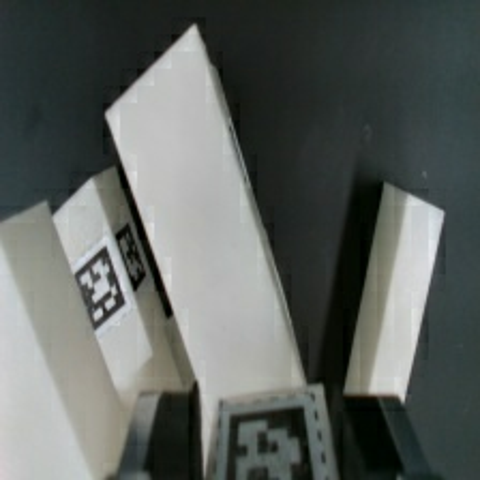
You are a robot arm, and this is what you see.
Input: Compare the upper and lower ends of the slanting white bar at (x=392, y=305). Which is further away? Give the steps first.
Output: Ends: upper (x=415, y=196); lower (x=369, y=412)
Axis, lower to upper (right, down, forward): x=0.25, y=-0.94, z=-0.21
Result: Lower
